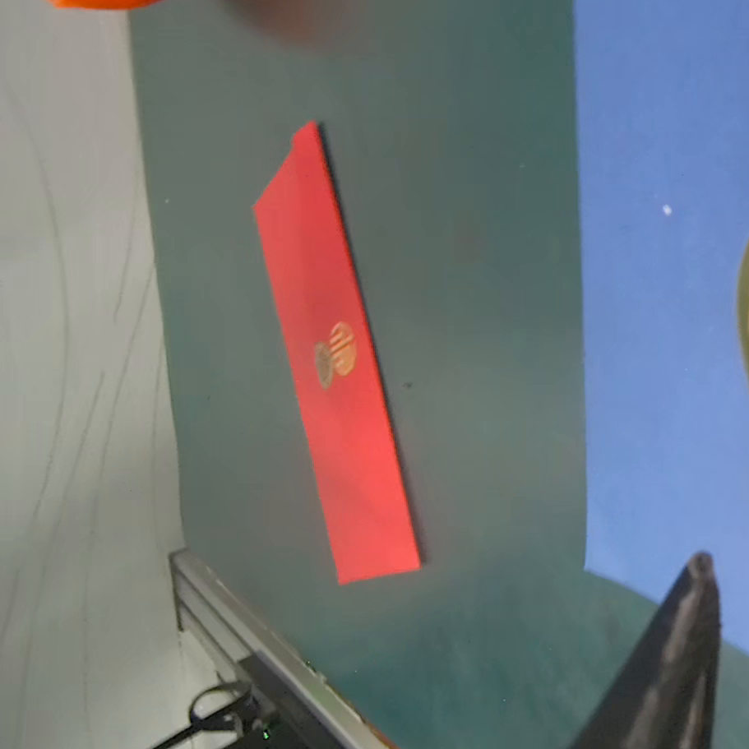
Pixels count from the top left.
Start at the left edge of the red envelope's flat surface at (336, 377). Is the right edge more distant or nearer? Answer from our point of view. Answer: nearer
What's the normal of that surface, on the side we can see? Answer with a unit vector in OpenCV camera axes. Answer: [-0.92, 0.17, -0.35]
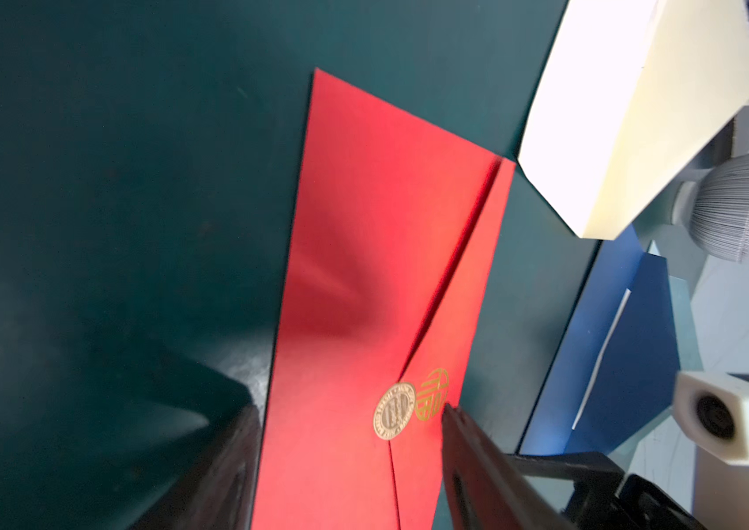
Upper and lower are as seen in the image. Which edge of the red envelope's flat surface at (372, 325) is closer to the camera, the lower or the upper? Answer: the upper edge
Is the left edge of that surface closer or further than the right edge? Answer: closer
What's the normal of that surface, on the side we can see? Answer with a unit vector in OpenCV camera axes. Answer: [0.61, 0.22, -0.76]
